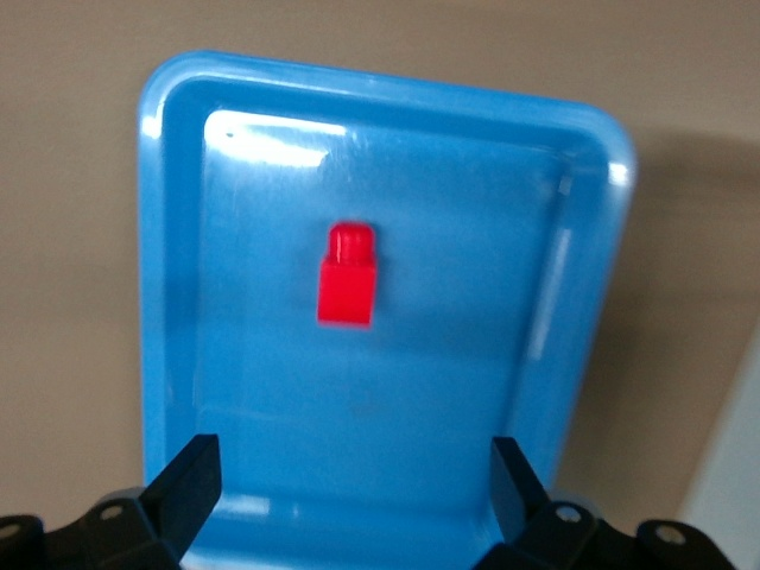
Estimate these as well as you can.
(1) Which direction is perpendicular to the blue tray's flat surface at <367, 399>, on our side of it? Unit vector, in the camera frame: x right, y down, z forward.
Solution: [-0.01, 0.27, -0.96]
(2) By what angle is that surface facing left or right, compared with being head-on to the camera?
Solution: Left by 2°
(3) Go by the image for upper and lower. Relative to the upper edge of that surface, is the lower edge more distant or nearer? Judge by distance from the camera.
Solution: More distant
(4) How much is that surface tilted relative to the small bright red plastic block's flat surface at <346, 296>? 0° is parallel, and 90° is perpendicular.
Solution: 1°
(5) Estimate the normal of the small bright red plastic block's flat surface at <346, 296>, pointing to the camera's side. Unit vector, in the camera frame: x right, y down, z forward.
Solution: [0.01, 0.26, -0.96]
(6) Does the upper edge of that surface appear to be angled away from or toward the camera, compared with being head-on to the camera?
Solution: Toward the camera
